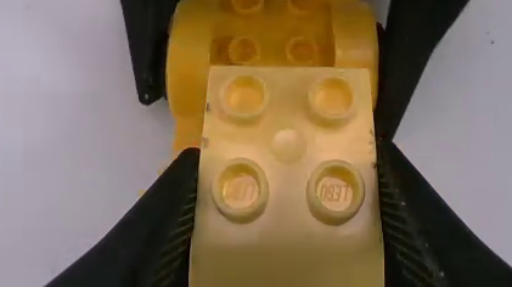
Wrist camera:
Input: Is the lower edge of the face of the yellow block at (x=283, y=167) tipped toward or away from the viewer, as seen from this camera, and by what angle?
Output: 13° toward the viewer
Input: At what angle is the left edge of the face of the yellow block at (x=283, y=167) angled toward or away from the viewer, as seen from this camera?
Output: 1° away from the viewer
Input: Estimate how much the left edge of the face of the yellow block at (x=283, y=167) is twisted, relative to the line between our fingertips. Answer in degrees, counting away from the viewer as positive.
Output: 0
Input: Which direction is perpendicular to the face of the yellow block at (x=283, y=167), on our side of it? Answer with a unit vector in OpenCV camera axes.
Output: [-0.07, -0.27, -0.96]
